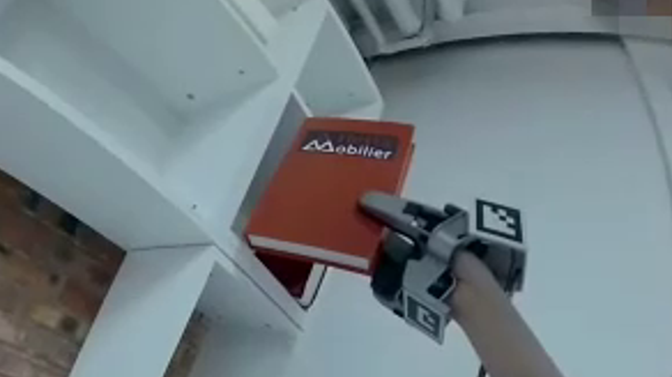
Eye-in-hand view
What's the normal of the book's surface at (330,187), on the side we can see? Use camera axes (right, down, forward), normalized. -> x=-0.16, y=-0.71, z=-0.69
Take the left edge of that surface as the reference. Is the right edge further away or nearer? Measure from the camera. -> nearer
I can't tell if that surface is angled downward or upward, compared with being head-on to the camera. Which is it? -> up
